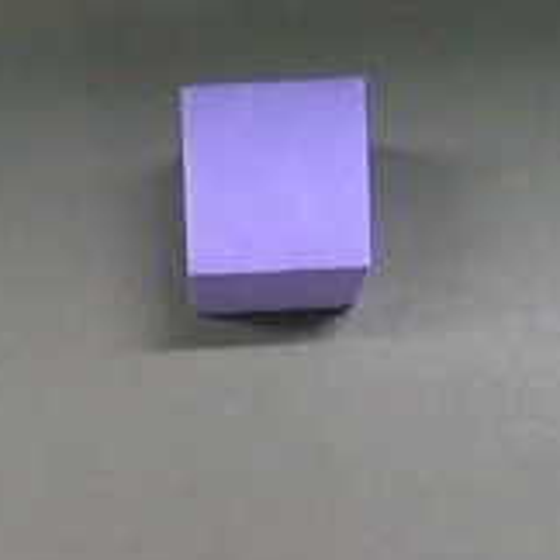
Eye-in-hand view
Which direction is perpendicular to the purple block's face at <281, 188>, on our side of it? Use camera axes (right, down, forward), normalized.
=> (0.05, -0.22, -0.98)
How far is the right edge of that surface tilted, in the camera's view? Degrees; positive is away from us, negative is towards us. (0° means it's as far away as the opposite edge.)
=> 3
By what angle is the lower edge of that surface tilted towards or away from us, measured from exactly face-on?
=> Towards us by 16°.
